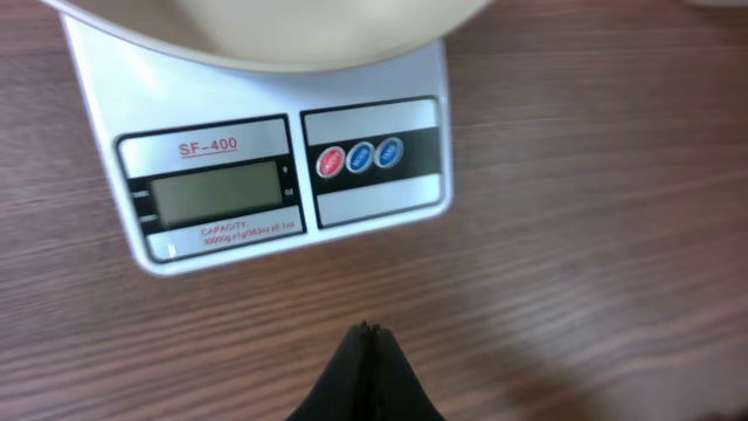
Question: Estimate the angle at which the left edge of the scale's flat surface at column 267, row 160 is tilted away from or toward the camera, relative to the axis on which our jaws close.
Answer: 18° toward the camera

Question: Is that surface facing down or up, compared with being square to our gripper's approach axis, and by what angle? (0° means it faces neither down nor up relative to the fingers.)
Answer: 12° up

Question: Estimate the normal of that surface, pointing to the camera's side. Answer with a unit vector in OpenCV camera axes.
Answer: x=0.31, y=0.24, z=-0.92

